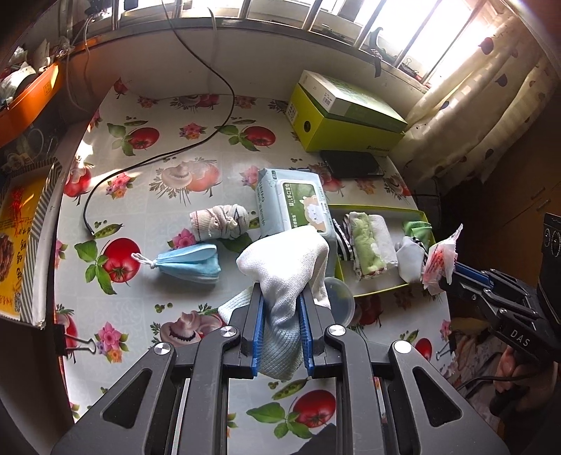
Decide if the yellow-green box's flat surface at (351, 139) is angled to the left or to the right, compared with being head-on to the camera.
Right.

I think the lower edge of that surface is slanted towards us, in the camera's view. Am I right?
Nope.

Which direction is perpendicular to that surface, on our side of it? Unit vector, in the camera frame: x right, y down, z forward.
[0.29, 0.89, -0.35]

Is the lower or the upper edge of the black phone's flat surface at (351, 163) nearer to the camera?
Lower.

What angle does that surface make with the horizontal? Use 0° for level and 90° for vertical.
0 degrees.

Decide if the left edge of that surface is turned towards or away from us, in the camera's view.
Towards.

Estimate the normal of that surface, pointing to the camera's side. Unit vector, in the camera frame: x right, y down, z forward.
[0.27, -0.43, -0.86]

